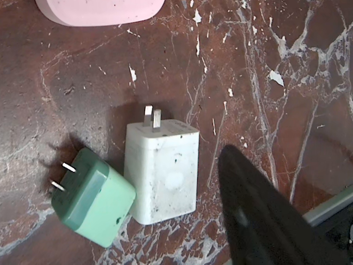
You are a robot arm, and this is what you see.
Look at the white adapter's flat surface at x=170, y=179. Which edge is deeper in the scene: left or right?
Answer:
Right.
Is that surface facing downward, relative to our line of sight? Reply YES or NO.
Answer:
YES
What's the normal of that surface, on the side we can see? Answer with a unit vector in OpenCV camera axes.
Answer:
x=0.61, y=0.30, z=-0.73
